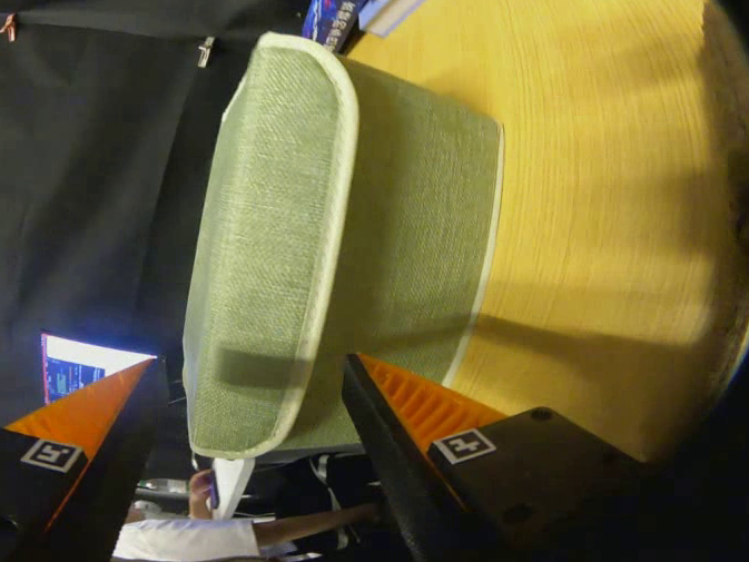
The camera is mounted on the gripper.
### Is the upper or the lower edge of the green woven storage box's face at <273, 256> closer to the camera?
Upper

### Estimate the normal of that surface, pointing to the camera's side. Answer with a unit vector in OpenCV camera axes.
x=0.39, y=0.23, z=-0.89

